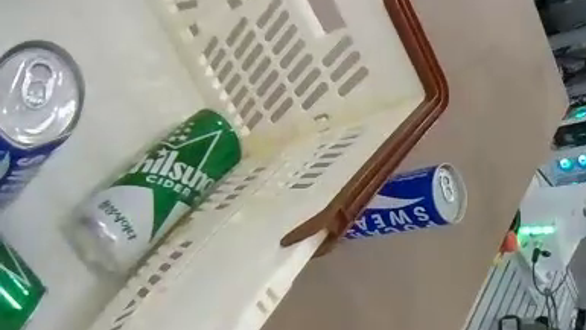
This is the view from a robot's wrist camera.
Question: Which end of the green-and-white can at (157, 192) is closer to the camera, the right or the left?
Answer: Left

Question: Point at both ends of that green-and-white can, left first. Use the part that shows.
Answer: (88, 263) and (230, 125)

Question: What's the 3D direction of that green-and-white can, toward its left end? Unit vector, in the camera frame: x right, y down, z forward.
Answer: (-0.54, 0.55, -0.64)

